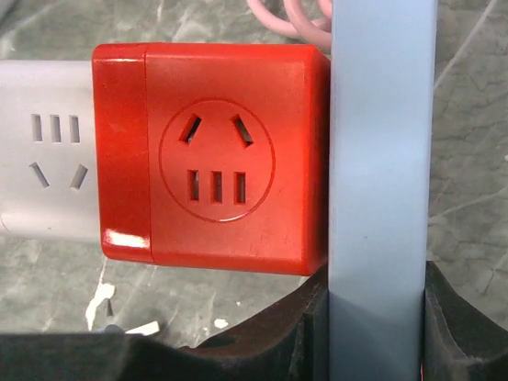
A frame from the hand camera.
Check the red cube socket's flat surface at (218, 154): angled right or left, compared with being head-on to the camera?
Left
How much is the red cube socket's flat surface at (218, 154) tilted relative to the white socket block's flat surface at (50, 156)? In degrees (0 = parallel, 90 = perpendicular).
4°
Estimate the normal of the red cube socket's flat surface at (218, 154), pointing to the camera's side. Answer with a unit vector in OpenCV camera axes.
[-0.41, 0.06, -0.91]
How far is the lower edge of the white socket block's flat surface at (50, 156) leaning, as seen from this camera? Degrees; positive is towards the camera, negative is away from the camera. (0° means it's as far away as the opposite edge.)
-5
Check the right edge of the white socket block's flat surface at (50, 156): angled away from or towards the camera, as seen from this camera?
Towards the camera
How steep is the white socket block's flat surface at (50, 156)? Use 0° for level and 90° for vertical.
13°
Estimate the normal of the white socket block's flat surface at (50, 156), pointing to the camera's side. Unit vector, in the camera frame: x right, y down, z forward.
[-0.46, 0.11, -0.88]
